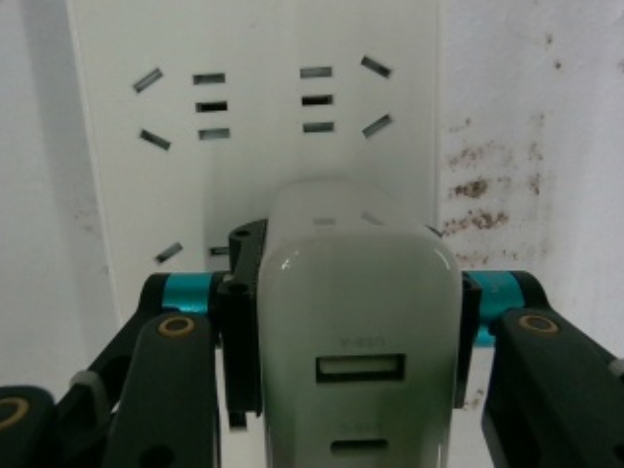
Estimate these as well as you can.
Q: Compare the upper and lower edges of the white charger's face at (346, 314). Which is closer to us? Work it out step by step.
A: Normal (right, down, forward): x=0.10, y=0.26, z=-0.96
Result: Upper
